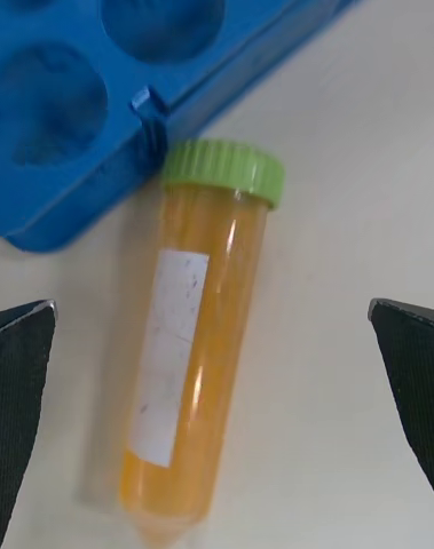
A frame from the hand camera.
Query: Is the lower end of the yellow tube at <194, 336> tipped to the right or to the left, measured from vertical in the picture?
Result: to the left
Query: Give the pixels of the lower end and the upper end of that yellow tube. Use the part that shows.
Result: <157, 548> and <227, 143>
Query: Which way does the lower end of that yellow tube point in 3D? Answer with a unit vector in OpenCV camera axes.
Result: (-0.17, 0.99, 0.03)
